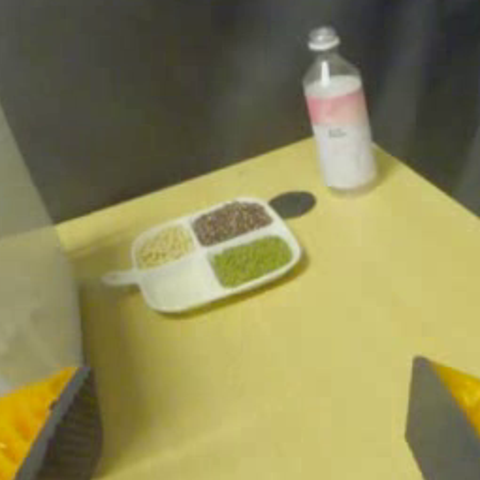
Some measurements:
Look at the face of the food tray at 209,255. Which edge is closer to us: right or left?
right
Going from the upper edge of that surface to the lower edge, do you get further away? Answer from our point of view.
no
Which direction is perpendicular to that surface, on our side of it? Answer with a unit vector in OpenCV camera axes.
[-0.27, -0.75, -0.60]
